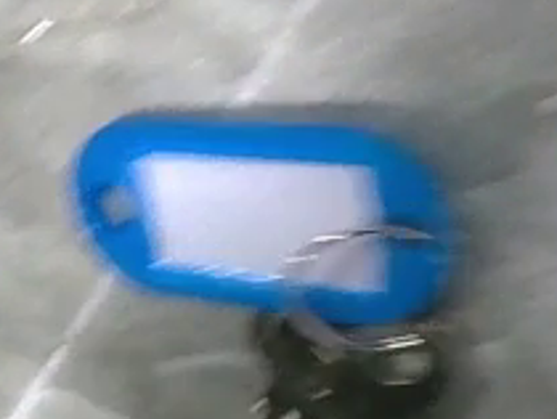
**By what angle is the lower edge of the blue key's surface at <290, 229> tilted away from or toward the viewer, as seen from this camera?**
away from the viewer by 23 degrees

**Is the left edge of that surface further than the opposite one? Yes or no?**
yes

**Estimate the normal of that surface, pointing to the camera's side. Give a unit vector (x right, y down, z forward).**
(-0.43, 0.35, -0.83)

